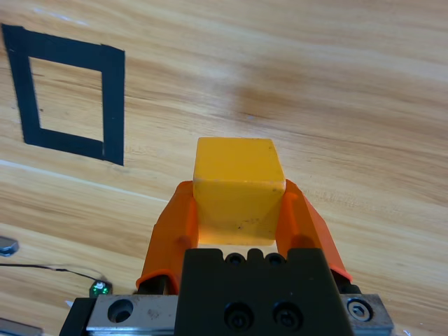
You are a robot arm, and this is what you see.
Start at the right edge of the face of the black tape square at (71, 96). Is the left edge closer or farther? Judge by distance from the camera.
farther
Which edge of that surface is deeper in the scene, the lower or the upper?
lower
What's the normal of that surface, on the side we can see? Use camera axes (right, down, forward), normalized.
(-0.15, 0.45, -0.88)
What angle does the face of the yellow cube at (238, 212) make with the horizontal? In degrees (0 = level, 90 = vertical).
9 degrees
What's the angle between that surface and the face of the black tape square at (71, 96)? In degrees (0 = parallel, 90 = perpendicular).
9 degrees
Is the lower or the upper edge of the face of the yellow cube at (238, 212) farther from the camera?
lower
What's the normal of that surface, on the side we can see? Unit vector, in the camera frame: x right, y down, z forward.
(-0.02, 0.54, -0.84)
